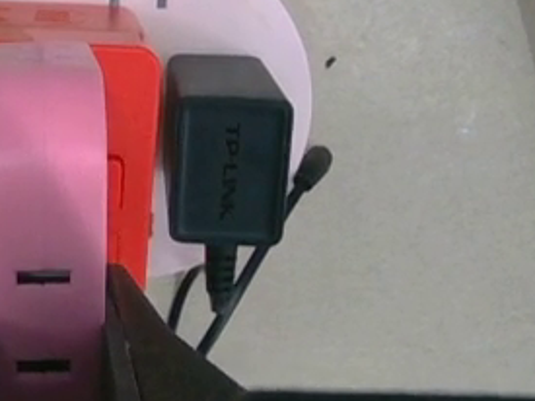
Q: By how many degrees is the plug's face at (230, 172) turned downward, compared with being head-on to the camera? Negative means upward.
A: 16
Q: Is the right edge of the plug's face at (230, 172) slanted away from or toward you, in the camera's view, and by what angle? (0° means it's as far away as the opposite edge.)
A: 9 degrees away from me
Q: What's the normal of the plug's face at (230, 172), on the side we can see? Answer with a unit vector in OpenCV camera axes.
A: [0.18, 0.31, -0.93]
